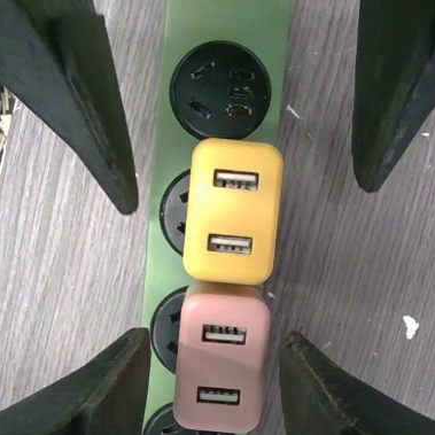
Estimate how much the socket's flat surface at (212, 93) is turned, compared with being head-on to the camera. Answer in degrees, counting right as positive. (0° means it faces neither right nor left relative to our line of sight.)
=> -1
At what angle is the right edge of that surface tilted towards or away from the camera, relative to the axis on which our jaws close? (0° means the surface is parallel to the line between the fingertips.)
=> 0°
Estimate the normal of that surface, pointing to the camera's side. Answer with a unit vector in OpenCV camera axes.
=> (-0.01, -0.05, -1.00)
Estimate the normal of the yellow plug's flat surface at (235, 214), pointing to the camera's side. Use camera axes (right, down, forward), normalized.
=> (0.01, -0.03, -1.00)
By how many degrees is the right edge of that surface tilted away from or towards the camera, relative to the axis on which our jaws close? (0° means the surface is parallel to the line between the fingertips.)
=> Away by 1°
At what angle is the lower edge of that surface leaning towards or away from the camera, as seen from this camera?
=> Towards by 2°
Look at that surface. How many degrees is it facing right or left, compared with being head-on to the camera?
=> Right by 3°
